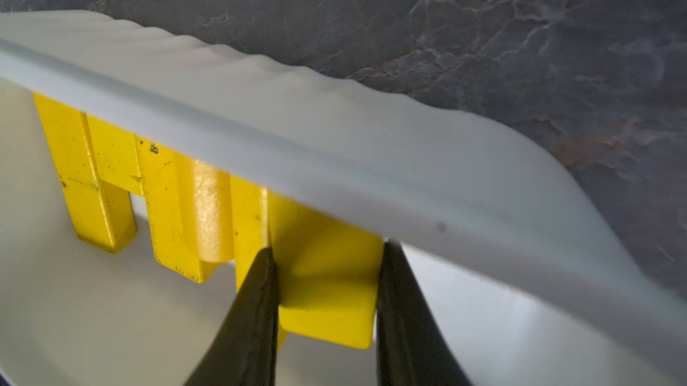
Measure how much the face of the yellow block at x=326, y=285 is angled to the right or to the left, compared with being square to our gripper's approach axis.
To the left by 6 degrees.
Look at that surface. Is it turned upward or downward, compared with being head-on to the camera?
Downward.
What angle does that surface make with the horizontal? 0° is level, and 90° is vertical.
16 degrees.
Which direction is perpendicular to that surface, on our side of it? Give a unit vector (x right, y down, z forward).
x=-0.05, y=0.54, z=-0.84
